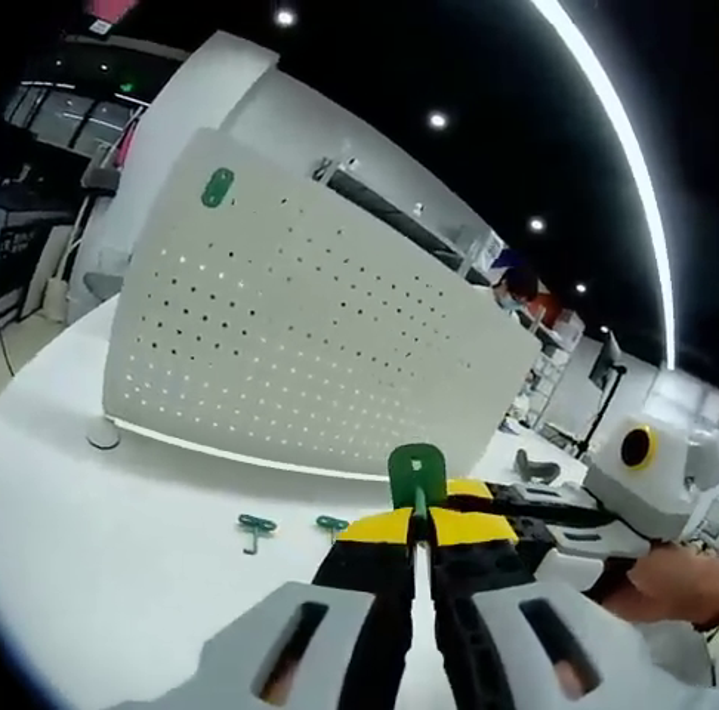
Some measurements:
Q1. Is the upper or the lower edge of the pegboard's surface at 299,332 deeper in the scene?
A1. Lower

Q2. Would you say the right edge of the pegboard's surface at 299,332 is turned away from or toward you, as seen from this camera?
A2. Away

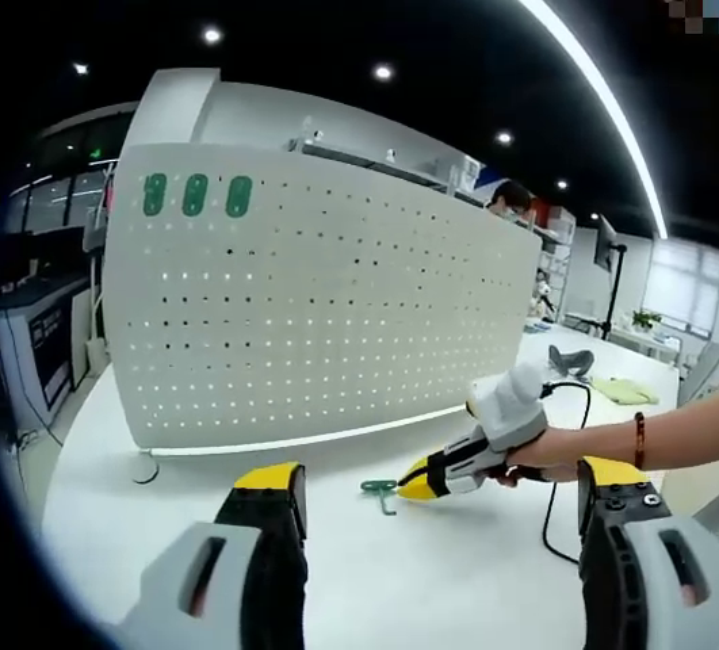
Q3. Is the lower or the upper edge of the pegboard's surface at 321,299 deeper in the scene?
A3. Lower

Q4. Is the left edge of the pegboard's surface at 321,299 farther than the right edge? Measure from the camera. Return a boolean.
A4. False

